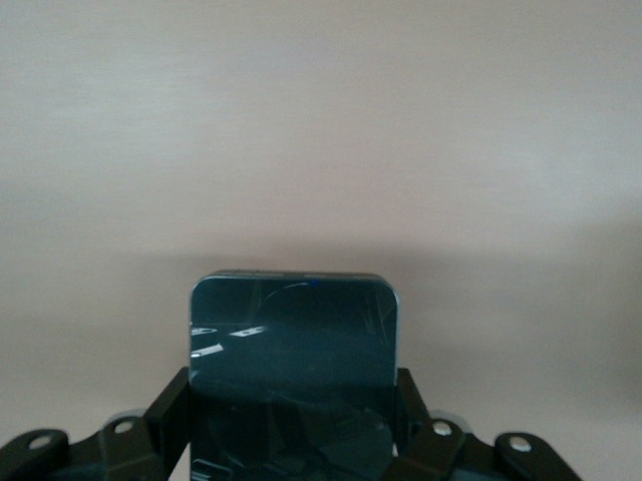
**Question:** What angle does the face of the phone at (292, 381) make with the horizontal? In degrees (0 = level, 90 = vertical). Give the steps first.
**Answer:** Normal (right, down, forward): x=0.02, y=0.05, z=-1.00
Up: x=0.08, y=0.13, z=-0.99
Result: 6 deg

